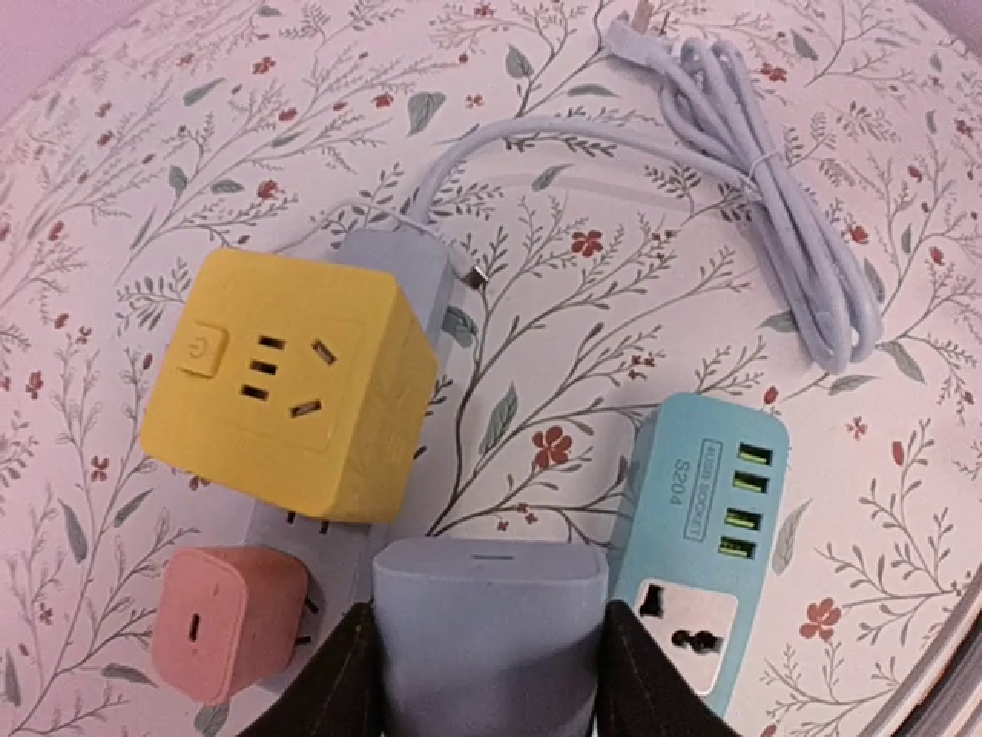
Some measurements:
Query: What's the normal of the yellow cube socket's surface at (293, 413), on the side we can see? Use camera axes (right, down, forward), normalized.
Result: x=-0.05, y=-0.30, z=-0.95
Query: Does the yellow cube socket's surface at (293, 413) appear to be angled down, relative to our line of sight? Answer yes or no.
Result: no
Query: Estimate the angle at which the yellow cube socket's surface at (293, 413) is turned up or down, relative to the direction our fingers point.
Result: 43 degrees up
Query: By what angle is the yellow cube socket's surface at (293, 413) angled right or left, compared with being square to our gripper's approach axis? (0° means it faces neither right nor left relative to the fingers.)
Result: 5 degrees left
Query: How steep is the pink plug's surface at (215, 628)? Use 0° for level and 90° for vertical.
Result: 3 degrees
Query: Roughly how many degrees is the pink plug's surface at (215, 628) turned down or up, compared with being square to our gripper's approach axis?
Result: 41 degrees up
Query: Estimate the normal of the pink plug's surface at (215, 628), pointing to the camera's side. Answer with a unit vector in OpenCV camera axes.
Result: x=-0.04, y=-0.27, z=-0.96
